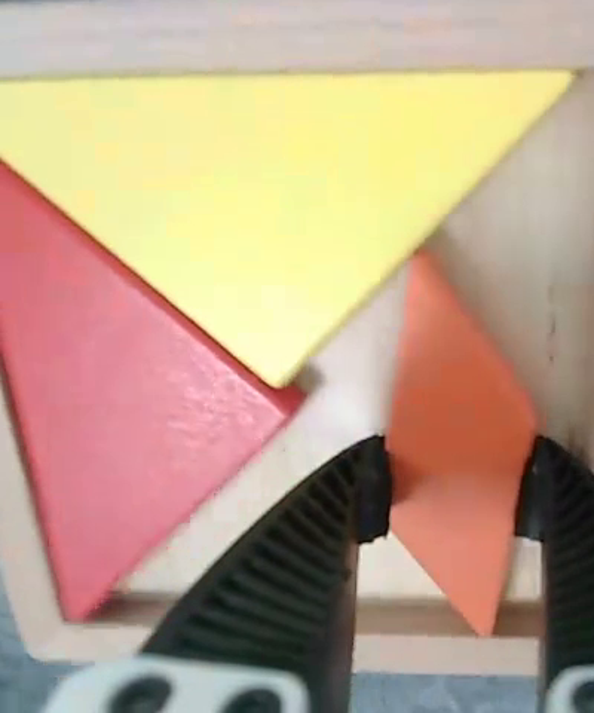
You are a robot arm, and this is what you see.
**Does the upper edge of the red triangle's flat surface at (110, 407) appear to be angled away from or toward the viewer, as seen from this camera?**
toward

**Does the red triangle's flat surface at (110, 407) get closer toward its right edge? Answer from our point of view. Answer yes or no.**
yes

